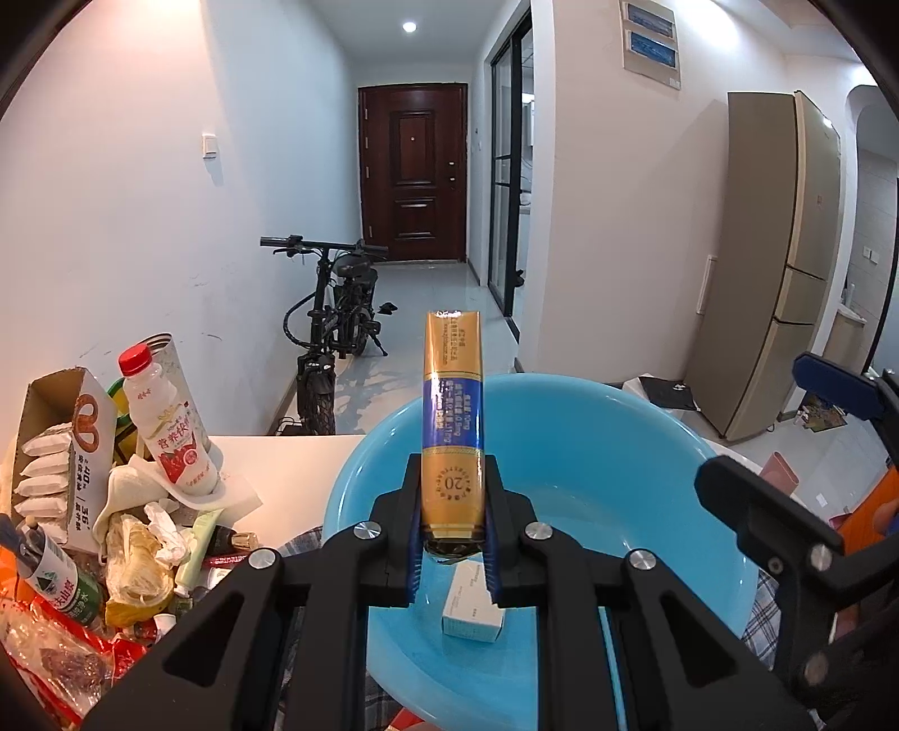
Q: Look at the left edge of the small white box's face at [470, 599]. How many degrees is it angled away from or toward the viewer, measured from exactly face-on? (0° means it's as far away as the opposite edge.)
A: 3 degrees toward the viewer.
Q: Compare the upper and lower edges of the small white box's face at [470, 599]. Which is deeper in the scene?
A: The upper edge.
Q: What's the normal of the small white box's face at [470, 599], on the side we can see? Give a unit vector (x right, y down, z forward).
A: x=0.00, y=-0.84, z=-0.54
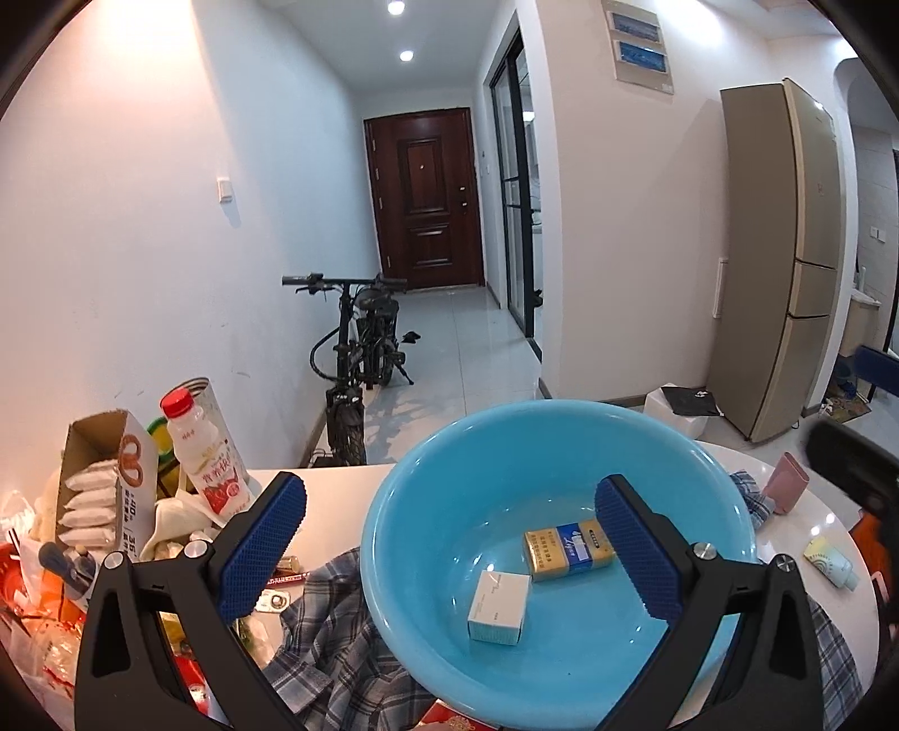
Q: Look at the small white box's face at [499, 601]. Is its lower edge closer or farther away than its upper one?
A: Closer.
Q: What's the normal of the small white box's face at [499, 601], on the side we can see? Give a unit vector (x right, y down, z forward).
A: x=-0.10, y=-0.88, z=-0.46
